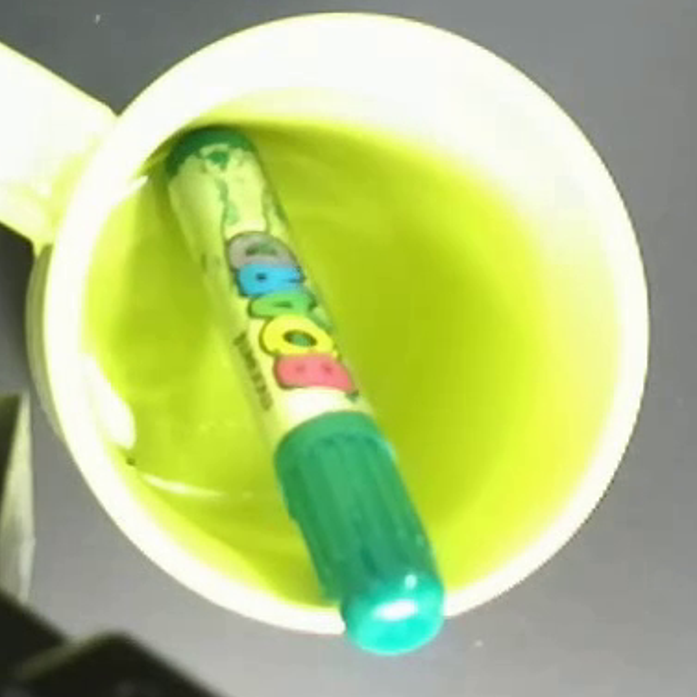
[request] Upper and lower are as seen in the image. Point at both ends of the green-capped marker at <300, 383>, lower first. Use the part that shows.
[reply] <414, 648> and <191, 130>
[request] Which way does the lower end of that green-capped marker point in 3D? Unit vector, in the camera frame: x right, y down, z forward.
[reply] x=0.31, y=0.65, z=-0.70
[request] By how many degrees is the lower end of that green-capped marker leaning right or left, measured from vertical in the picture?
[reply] 23° right.
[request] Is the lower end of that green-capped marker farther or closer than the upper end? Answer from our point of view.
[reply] Closer.
